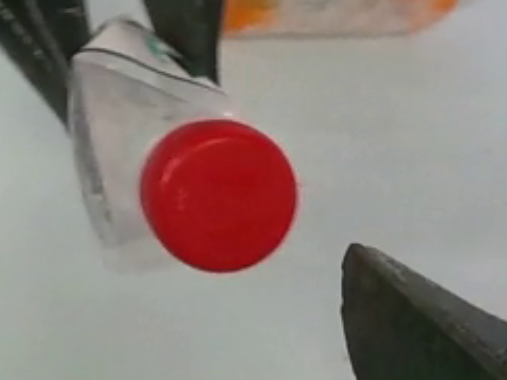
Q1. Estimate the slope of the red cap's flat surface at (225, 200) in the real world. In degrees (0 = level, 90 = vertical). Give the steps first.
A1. Normal (right, down, forward): x=0.26, y=0.14, z=-0.96
Up: x=0.39, y=-0.38, z=-0.84
Result: 32°.

